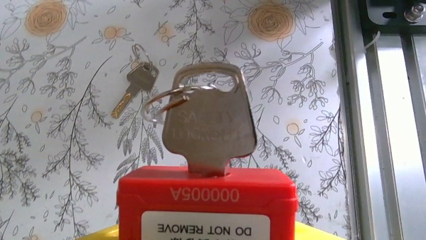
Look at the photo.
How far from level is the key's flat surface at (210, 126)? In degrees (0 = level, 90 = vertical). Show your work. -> Normal (right, down, forward): x=-0.11, y=0.00, z=-0.99
Up: x=-0.02, y=-0.33, z=-0.94
Result: 20°
